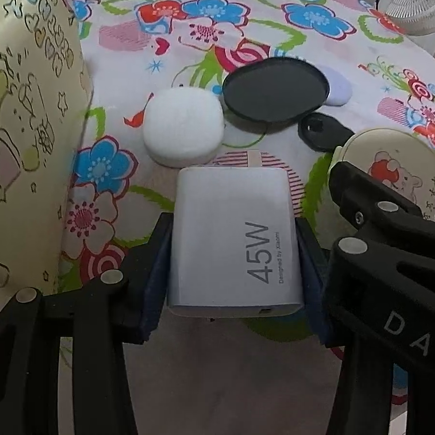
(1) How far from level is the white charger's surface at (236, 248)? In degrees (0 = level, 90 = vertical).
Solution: 4 degrees.
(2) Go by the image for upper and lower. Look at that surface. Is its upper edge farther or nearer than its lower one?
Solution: Farther.
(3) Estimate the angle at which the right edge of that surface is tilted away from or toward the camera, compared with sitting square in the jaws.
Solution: 1 degree toward.
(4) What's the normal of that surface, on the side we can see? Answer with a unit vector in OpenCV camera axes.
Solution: x=-0.04, y=-0.43, z=-0.90
